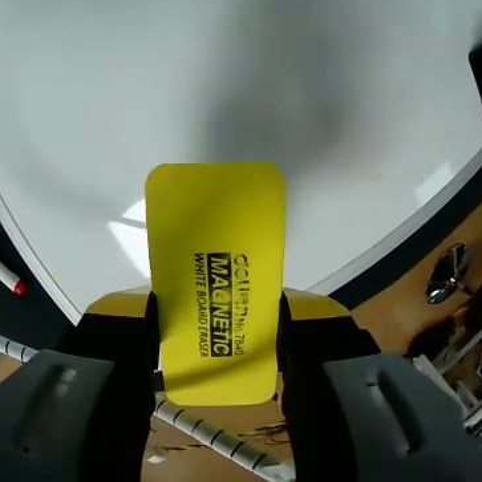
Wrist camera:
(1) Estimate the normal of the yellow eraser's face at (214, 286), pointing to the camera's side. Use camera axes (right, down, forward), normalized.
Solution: x=0.10, y=0.21, z=-0.97
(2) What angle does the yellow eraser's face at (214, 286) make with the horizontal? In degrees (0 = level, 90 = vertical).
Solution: 11°.
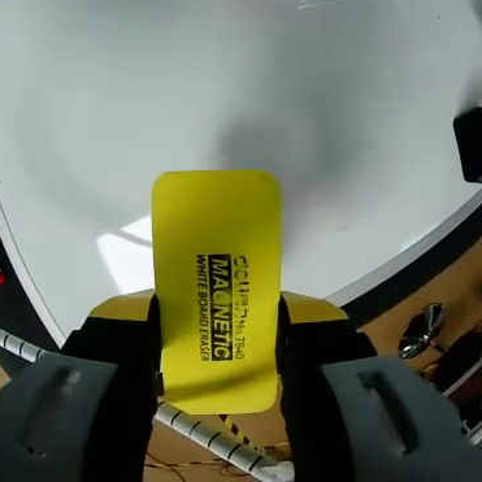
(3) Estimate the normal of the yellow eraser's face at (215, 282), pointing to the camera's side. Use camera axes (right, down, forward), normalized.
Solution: x=0.07, y=0.05, z=-1.00
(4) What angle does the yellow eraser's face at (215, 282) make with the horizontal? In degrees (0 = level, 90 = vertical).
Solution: 13°.
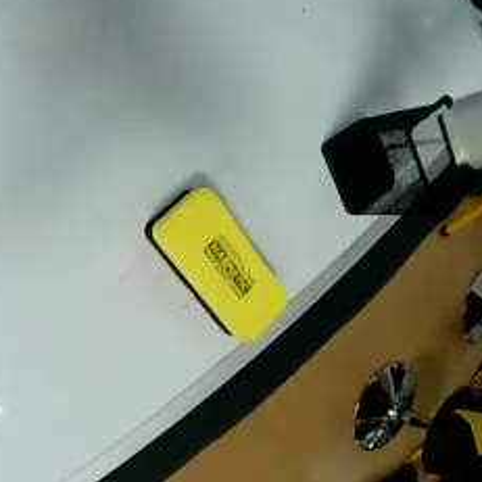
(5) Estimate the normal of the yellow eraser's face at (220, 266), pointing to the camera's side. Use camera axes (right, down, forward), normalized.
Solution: x=0.48, y=0.04, z=-0.88
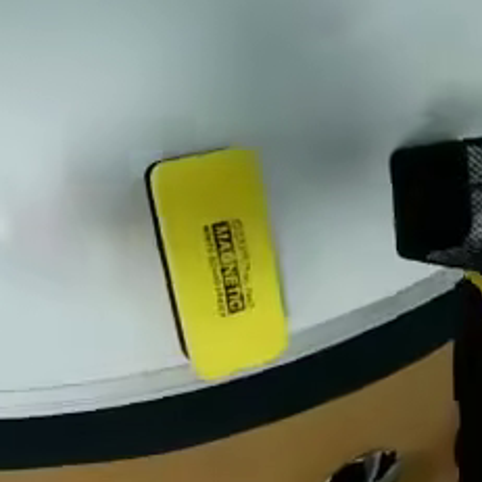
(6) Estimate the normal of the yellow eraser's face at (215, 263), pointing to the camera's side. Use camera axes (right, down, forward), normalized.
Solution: x=0.36, y=0.13, z=-0.92
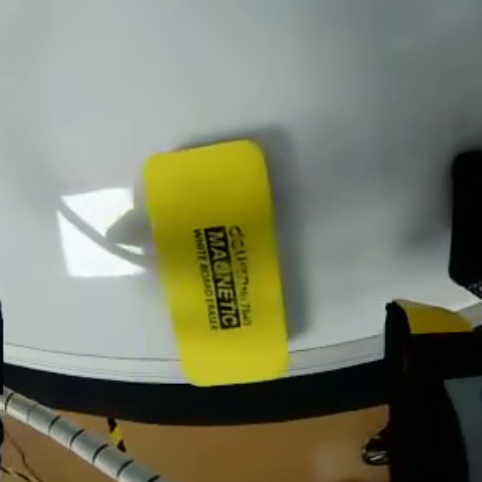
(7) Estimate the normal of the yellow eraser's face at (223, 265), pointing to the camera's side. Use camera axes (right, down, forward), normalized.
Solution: x=0.00, y=0.24, z=-0.97
